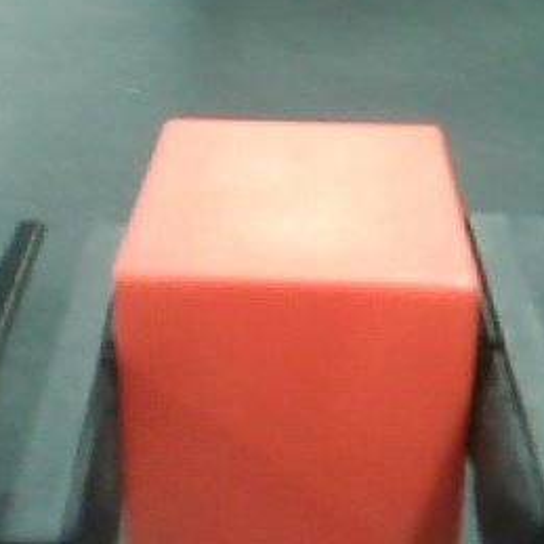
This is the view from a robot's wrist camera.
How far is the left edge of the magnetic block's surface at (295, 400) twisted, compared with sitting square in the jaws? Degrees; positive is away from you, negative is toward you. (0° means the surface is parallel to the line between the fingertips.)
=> 3
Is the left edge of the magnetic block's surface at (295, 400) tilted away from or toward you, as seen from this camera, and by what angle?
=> 3° away.
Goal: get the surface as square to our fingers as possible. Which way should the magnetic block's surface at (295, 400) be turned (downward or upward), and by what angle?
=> Turn it 2° down.
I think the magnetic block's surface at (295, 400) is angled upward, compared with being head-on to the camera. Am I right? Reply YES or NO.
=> NO
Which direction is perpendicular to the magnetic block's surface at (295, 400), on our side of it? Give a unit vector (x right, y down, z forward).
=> x=-0.06, y=0.55, z=-0.83
